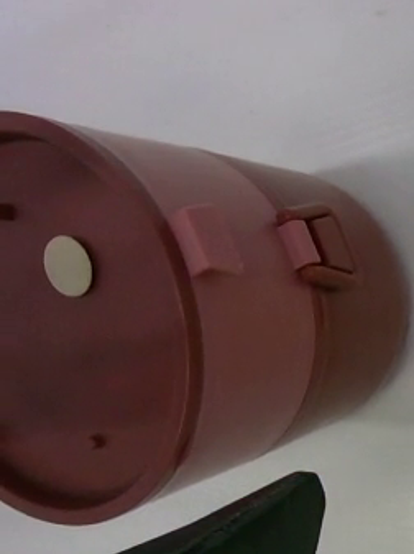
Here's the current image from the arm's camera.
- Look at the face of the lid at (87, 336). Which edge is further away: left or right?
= the left edge
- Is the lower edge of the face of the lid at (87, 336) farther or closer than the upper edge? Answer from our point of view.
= farther
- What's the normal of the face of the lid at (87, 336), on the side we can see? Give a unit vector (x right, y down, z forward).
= [-0.69, 0.07, -0.72]
